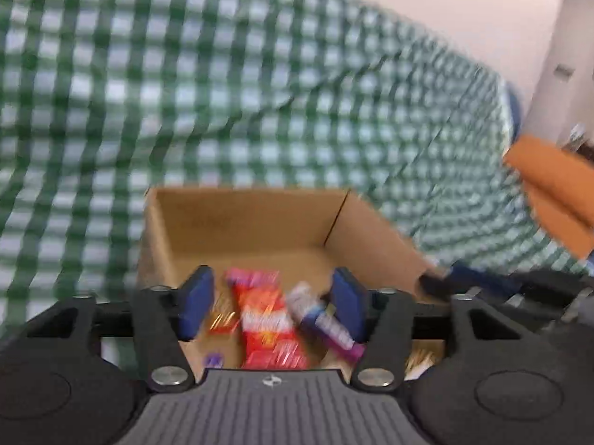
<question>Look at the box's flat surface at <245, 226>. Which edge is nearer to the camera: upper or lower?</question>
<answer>Upper.</answer>
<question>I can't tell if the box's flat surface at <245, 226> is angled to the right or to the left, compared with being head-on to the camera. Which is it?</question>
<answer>Right.</answer>
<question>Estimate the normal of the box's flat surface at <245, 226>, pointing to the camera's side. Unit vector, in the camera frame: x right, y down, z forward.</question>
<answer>(0.46, 0.59, -0.67)</answer>
